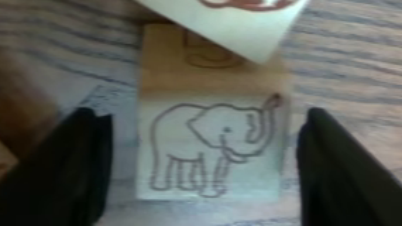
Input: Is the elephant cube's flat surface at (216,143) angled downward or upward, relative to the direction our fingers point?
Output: Up.
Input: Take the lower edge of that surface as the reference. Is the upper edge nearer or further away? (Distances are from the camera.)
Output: Nearer.
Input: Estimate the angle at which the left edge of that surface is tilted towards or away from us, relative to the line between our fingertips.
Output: Towards by 1 degree.
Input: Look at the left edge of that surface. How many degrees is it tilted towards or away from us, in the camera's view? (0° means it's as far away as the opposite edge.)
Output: Towards by 4 degrees.
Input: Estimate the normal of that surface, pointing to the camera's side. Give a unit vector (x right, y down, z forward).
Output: [0.03, 0.54, -0.84]
